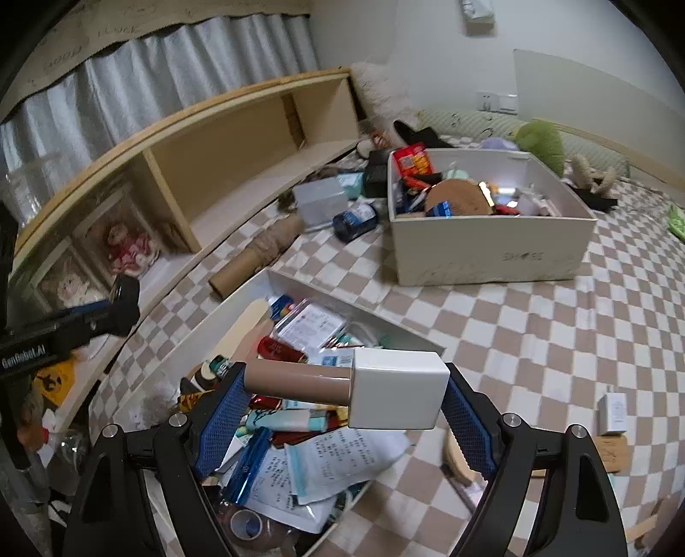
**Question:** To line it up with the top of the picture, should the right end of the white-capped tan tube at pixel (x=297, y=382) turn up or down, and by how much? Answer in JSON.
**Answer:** {"turn": "up", "degrees": 8}

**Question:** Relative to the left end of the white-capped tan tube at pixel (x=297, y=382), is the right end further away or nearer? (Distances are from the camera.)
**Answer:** nearer

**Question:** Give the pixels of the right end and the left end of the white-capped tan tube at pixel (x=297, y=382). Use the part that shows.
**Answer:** (x=350, y=388) and (x=244, y=373)

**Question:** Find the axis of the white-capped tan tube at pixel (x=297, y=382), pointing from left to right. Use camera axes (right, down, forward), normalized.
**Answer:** x=0.99, y=0.04, z=-0.16

